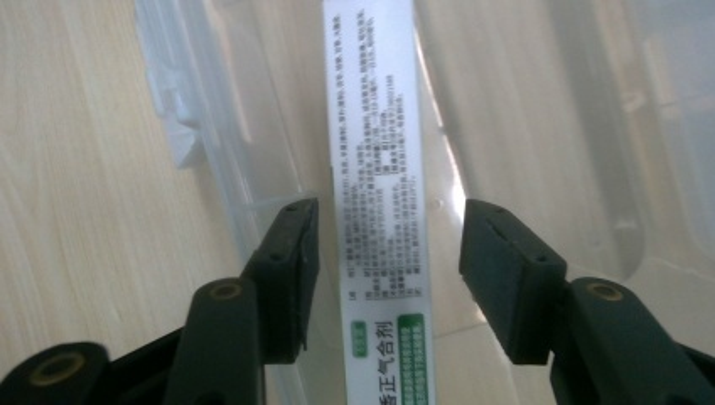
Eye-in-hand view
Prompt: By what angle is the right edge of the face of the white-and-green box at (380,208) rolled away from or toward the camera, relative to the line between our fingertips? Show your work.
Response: Normal (right, down, forward): [-0.04, 0.05, -1.00]
Line between the fingertips: [1.00, 0.01, 0.01]
Result: 3 deg toward the camera

